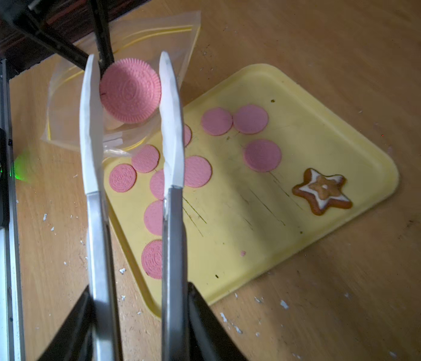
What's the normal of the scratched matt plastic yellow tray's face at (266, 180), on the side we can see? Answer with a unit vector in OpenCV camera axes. x=0.06, y=-0.35, z=-0.94
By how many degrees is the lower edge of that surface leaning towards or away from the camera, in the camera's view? 21 deg towards the camera
